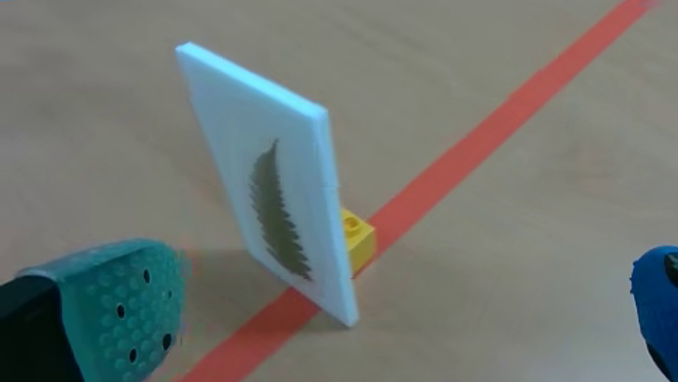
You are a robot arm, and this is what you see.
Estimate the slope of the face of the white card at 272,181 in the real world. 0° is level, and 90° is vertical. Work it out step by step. Normal (right, down, forward): x=-0.67, y=0.55, z=-0.50
Up: x=-0.12, y=-0.67, z=-0.73
Result: 86 degrees.
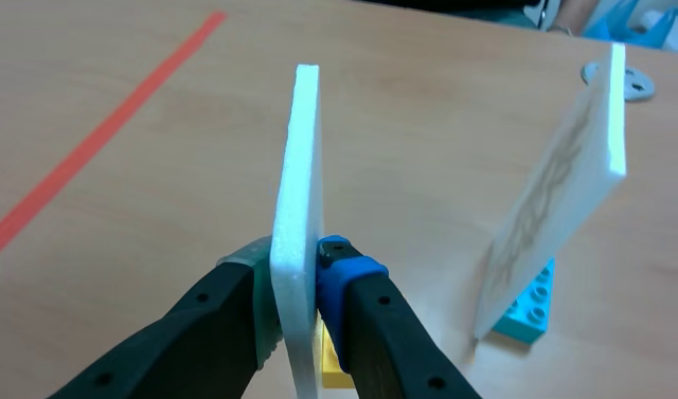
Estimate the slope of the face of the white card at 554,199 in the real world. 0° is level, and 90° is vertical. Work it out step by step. Normal (right, down, forward): x=-0.93, y=-0.31, z=0.21
Up: x=0.05, y=-0.68, z=-0.73
Result: 89 degrees.
